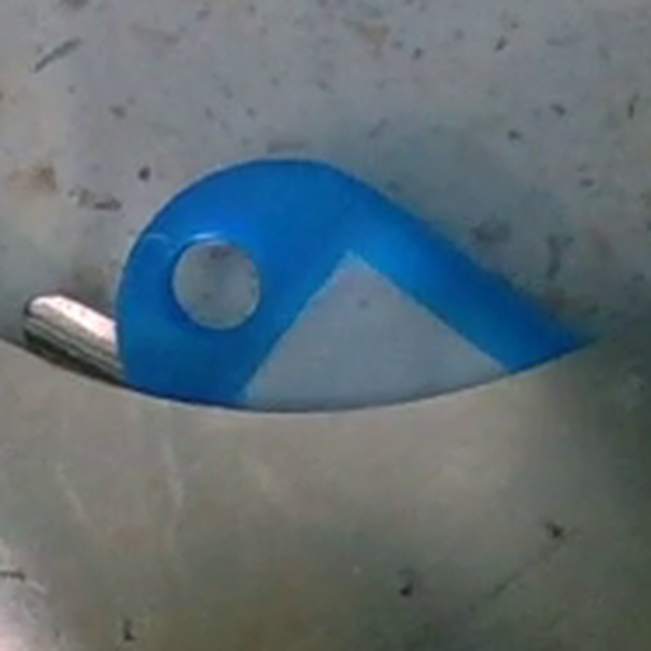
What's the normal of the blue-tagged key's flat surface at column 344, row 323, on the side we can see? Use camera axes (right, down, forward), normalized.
(-0.14, 0.21, -0.97)
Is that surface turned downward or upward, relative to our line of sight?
Down.
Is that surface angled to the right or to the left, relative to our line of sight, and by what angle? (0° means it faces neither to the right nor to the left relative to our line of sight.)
8° left.
